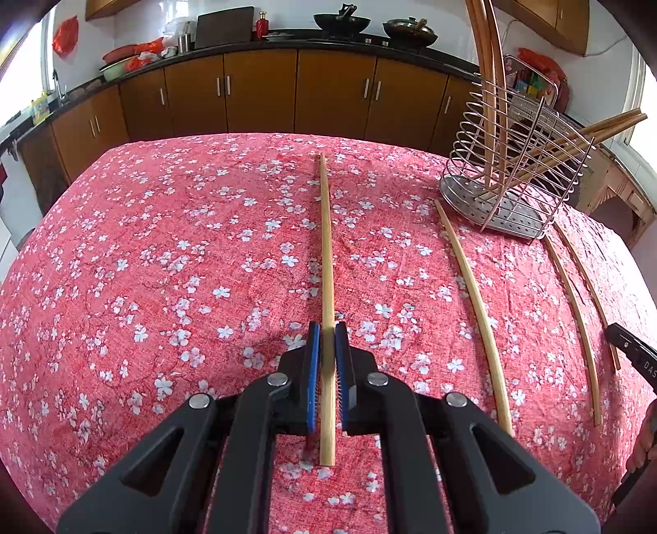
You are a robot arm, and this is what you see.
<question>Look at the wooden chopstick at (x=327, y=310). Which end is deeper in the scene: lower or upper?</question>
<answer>Upper.</answer>
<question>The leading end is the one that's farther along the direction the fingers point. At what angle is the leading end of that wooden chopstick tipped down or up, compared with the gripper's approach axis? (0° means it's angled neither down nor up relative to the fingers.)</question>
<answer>36 degrees up.</answer>
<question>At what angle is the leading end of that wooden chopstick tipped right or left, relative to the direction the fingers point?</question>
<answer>1 degree left.</answer>
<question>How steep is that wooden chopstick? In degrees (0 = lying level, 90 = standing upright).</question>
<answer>0 degrees.</answer>
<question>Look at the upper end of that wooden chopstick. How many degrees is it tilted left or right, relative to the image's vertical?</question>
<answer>1 degree left.</answer>
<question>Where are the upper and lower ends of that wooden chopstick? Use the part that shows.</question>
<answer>(x=325, y=152) and (x=329, y=466)</answer>
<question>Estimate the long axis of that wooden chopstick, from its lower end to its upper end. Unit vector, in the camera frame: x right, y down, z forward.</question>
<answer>(-0.02, -0.78, 0.63)</answer>
